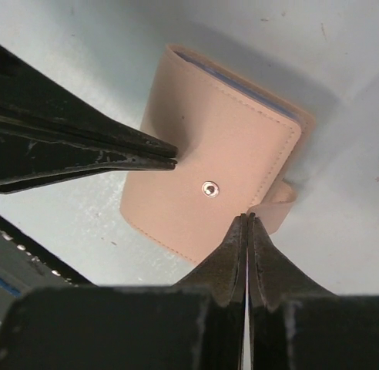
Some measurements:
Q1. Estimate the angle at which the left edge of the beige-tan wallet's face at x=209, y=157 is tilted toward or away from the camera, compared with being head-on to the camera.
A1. away by 25°

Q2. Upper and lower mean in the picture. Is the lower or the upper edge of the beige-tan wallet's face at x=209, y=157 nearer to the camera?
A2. upper

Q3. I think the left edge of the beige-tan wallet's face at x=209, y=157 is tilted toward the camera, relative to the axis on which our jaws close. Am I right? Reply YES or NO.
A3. NO

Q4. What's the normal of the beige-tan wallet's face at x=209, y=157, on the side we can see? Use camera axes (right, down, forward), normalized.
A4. x=-0.44, y=0.43, z=-0.79

